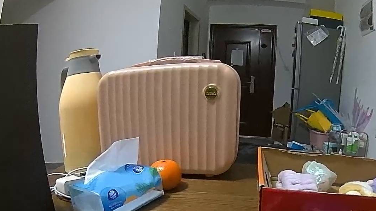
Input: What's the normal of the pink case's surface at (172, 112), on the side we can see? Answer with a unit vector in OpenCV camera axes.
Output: [-0.24, 0.07, -0.97]
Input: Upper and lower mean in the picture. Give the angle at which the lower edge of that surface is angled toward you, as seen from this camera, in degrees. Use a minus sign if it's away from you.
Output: -6
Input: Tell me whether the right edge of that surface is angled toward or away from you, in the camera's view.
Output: Toward me
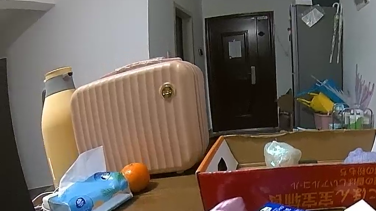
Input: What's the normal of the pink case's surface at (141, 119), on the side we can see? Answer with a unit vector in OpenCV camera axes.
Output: [-0.26, 0.10, -0.96]
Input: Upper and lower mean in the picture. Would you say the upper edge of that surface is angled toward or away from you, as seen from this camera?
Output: Toward me
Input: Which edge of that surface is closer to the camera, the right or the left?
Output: The right edge
